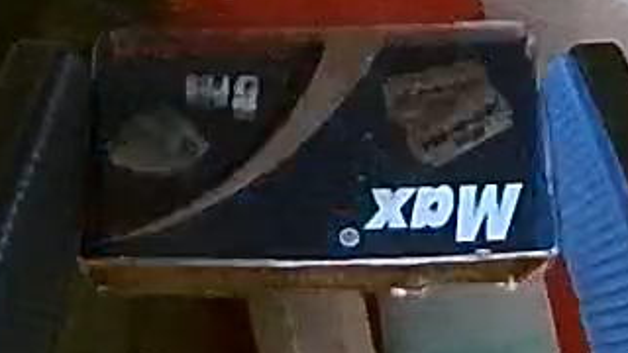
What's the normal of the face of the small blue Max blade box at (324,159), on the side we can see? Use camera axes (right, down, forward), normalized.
x=-0.03, y=-0.33, z=-0.94
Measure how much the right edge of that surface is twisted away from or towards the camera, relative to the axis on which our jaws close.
towards the camera by 2°
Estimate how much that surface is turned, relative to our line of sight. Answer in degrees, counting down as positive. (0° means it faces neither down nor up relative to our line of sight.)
-20
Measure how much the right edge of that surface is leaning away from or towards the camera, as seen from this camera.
towards the camera by 1°
